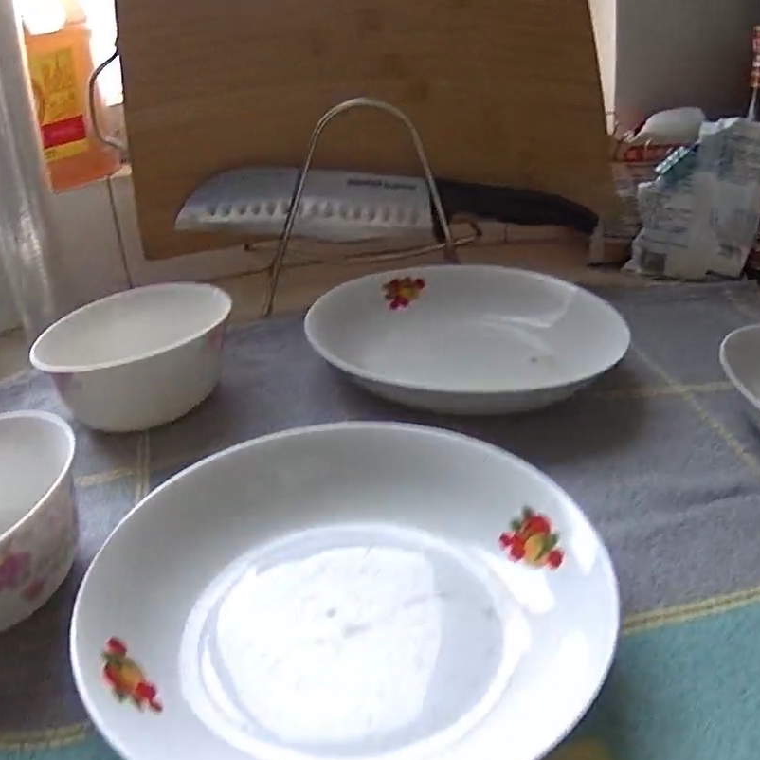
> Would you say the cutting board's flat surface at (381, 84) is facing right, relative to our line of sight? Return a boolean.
True
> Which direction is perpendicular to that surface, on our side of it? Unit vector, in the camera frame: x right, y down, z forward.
x=0.21, y=0.14, z=-0.97
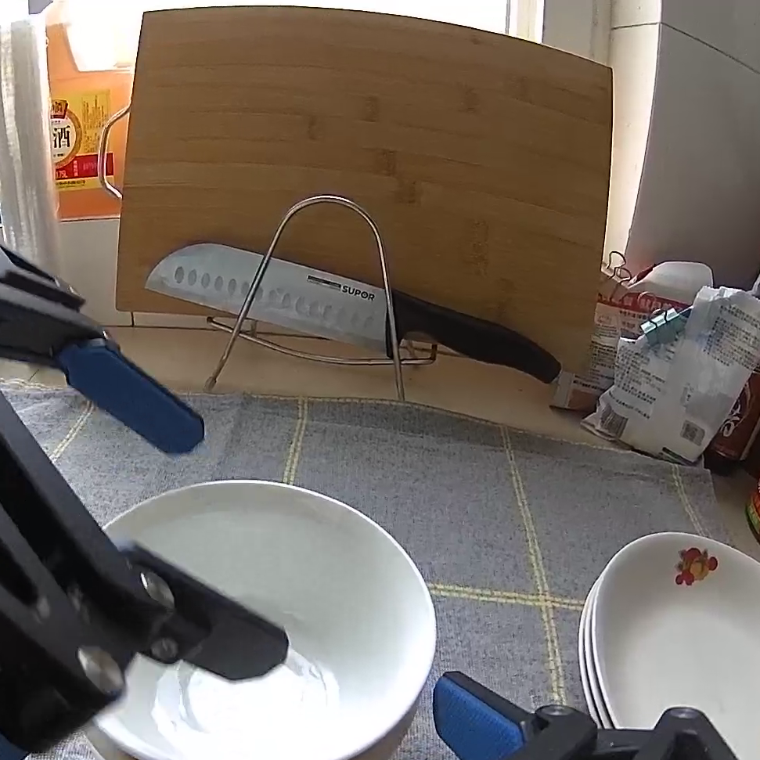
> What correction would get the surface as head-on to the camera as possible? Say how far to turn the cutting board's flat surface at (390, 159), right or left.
Turn it left by 4°
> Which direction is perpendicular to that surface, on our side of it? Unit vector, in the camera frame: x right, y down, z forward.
x=0.05, y=0.16, z=-0.99
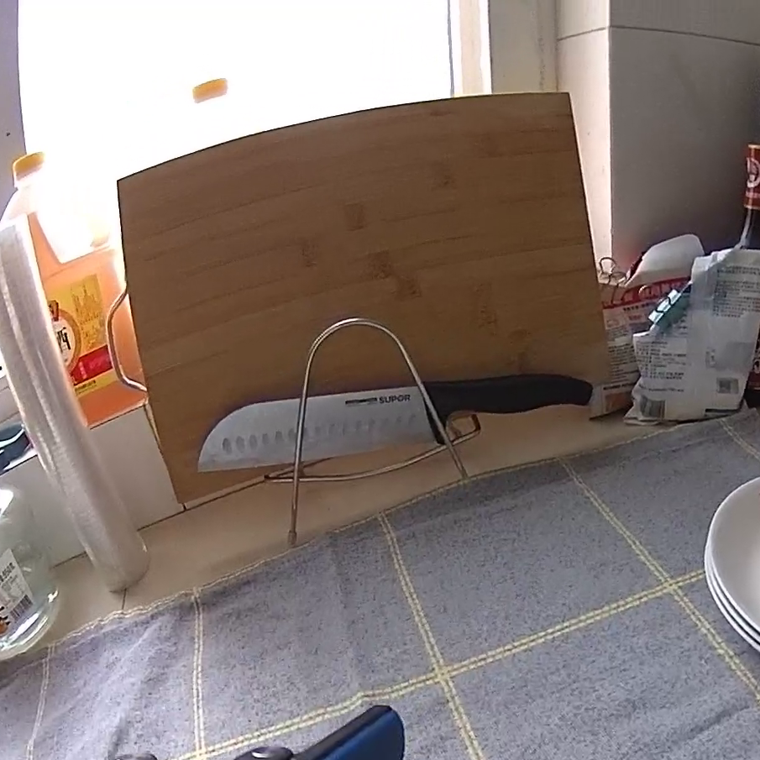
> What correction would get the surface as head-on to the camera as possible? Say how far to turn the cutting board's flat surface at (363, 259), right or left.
Turn it left by 4°
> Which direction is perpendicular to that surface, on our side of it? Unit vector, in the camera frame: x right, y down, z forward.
x=0.10, y=0.03, z=-0.99
